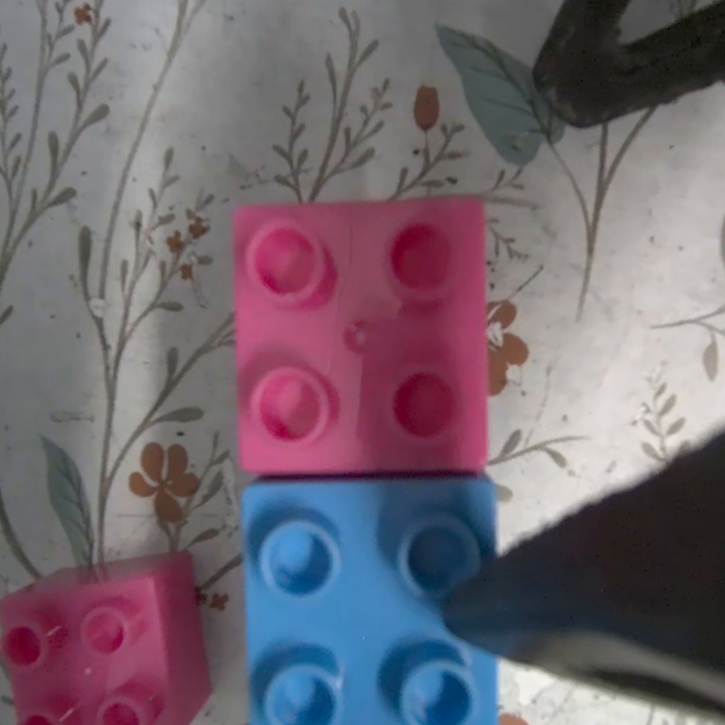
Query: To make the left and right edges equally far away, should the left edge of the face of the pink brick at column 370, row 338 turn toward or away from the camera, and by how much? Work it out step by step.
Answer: Normal (right, down, forward): [-0.06, -0.08, -0.99]
Result: Turn it toward the camera by 3°.
